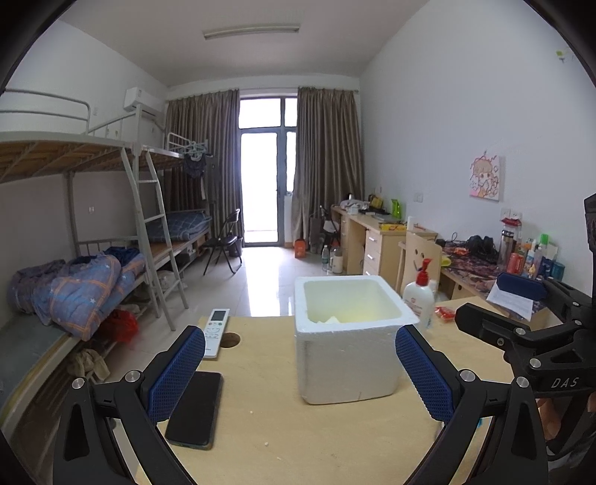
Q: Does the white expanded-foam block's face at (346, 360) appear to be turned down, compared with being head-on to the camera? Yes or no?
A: Yes.
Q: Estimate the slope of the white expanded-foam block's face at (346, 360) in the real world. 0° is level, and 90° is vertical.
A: 90°.
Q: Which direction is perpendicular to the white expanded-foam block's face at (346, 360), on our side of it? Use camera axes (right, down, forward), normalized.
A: [0.04, 0.25, -0.97]
